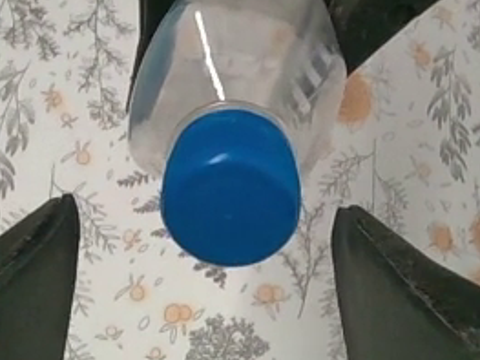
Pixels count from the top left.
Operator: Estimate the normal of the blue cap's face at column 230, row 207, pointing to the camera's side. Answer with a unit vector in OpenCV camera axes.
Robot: x=0.00, y=0.45, z=-0.89
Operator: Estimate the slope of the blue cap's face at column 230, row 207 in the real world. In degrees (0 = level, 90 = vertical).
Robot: 47 degrees
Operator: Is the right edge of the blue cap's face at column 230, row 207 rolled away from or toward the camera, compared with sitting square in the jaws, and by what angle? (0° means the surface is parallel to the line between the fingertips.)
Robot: Toward the camera by 2 degrees
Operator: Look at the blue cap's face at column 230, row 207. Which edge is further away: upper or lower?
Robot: The lower edge
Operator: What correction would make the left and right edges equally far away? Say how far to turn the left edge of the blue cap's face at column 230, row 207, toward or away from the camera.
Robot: Turn it toward the camera by 1 degree
